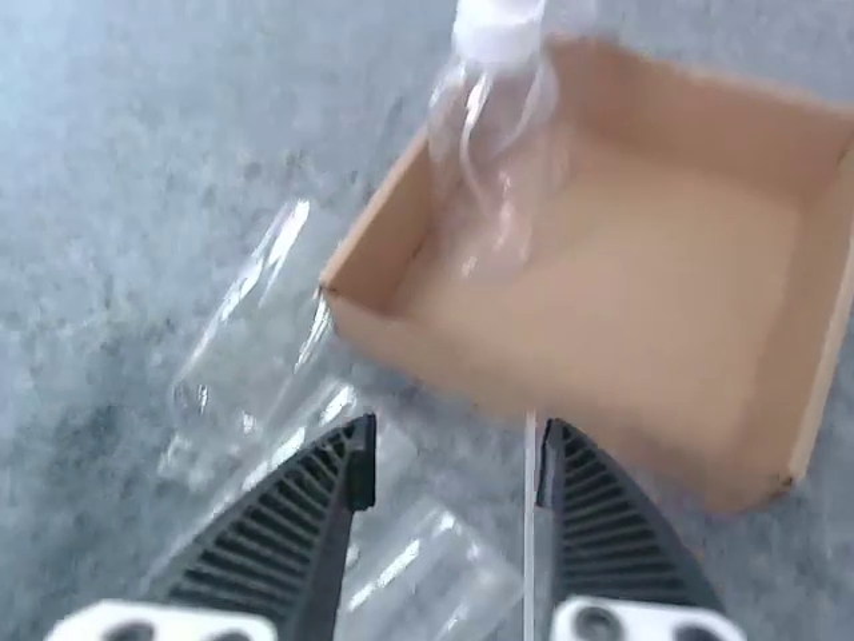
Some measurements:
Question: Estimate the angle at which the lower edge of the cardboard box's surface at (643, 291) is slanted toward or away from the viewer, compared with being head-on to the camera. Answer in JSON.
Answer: {"direction": "toward", "degrees": 31}

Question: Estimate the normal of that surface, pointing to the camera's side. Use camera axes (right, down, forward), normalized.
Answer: (-0.07, -0.47, -0.88)

